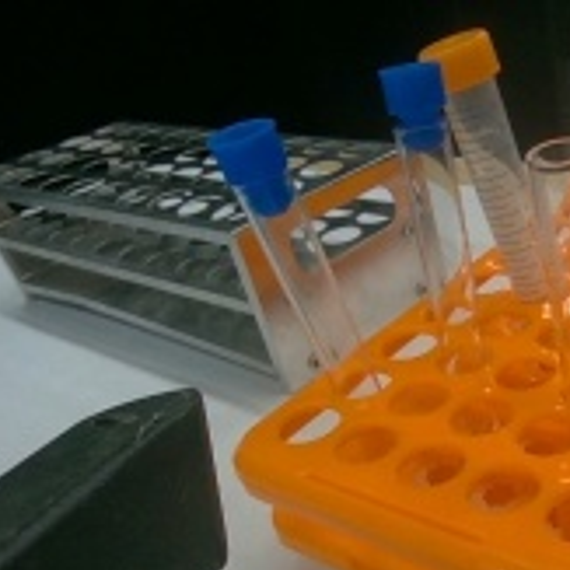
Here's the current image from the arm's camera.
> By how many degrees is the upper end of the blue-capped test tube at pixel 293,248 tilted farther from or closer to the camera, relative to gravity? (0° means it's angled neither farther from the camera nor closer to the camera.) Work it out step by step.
Ends: upper 234,124; lower 346,362
Axis, lower to upper (right, down, forward): x=-0.36, y=-0.78, z=-0.51
Up: x=-0.28, y=-0.88, z=-0.38
Result: 9 degrees closer
